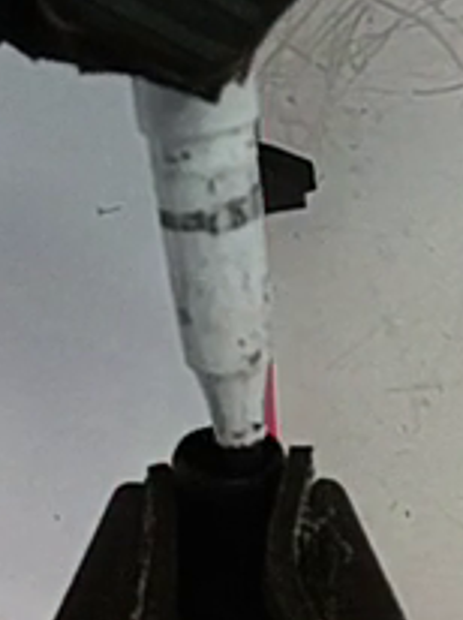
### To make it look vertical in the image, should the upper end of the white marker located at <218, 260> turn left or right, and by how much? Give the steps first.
Ends: upper <193, 75>; lower <243, 445>
Result: turn it 8 degrees right

